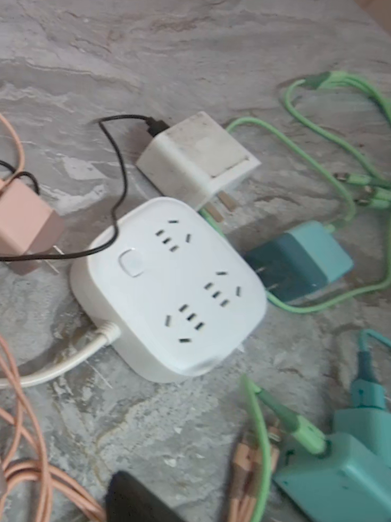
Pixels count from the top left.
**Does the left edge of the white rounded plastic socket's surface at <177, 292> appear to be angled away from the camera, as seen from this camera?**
nope

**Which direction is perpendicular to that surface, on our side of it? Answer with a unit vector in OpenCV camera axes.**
x=0.61, y=-0.42, z=-0.67

